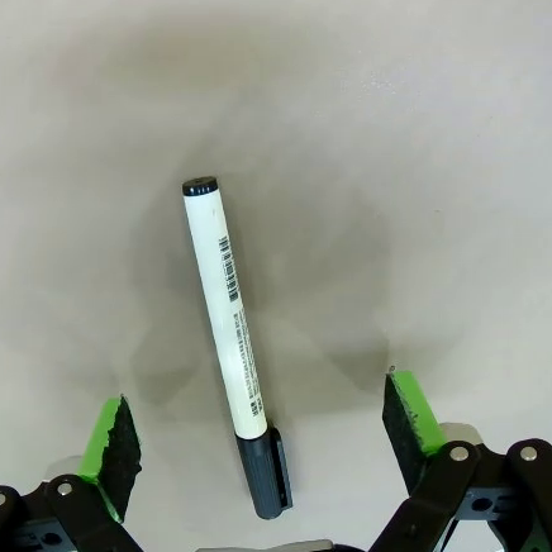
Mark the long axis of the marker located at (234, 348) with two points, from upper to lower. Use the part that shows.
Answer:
(193, 179) and (277, 517)
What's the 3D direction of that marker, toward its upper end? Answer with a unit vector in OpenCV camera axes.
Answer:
[-0.17, -0.90, -0.41]
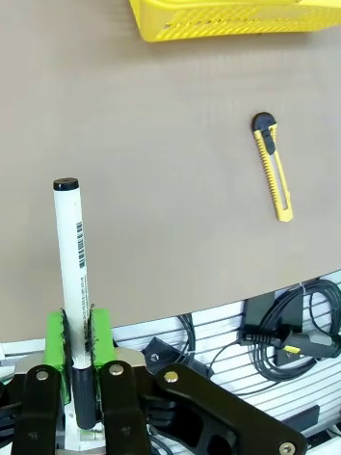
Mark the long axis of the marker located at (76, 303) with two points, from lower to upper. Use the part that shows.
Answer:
(88, 428) and (64, 178)
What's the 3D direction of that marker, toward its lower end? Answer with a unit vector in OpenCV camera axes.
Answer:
[0.02, 0.96, 0.28]
